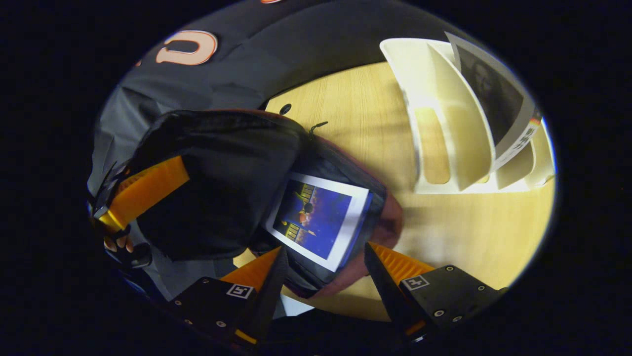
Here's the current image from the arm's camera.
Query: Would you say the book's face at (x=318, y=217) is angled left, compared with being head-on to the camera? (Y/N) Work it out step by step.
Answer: Normal (right, down, forward): (-0.55, -0.19, -0.81)
Result: Y
